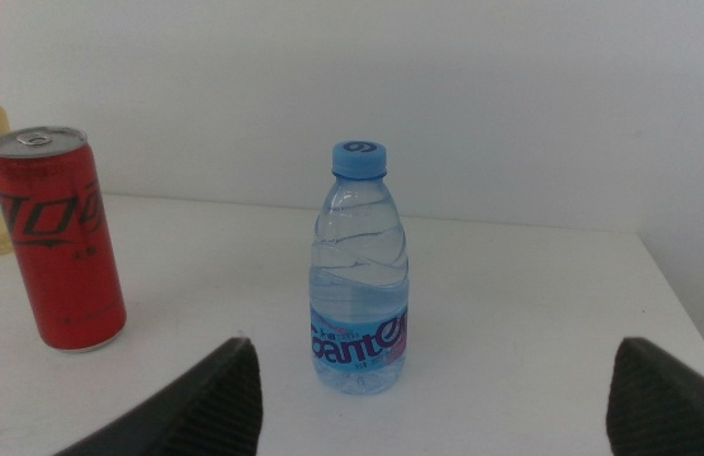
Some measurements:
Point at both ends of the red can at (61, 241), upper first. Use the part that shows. (35, 127) and (86, 350)
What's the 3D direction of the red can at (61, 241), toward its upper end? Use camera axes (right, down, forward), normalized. x=0.03, y=-0.88, z=-0.47
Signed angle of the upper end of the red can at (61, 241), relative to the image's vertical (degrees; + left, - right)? 13
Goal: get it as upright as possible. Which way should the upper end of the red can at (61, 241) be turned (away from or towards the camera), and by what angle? Turn it 3° away from the camera.
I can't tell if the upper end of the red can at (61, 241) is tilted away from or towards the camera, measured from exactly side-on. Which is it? Towards.
